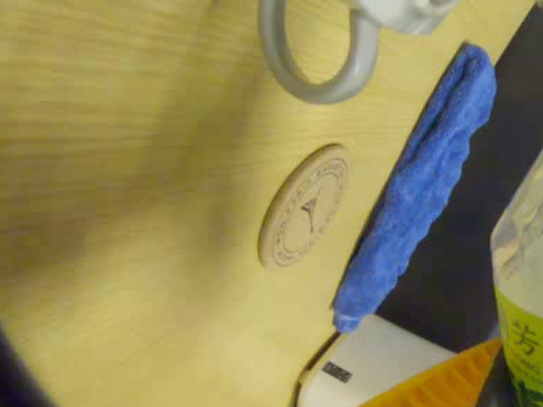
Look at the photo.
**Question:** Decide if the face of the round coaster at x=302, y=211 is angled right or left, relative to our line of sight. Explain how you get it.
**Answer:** Normal (right, down, forward): [0.74, 0.47, -0.48]
Result: right

